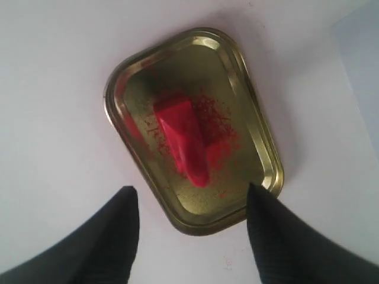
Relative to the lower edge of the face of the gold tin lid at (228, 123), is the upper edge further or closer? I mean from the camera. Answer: Closer.
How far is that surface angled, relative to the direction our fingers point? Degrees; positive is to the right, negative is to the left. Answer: 11
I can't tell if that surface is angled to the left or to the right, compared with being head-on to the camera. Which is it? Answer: Right.
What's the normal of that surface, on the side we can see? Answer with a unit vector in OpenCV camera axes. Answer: (0.20, 0.37, -0.91)
